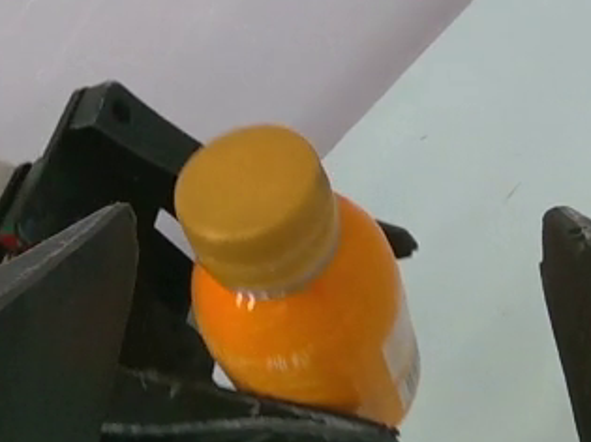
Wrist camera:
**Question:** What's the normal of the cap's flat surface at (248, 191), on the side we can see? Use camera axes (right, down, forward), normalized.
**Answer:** (-0.23, -0.56, -0.80)

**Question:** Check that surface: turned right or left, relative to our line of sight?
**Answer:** Left.

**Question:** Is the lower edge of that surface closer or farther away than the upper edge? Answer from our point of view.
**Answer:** Closer.

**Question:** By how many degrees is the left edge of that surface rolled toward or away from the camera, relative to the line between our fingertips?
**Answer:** Away from the camera by 10 deg.

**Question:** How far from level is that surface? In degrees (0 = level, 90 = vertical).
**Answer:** 21 deg.

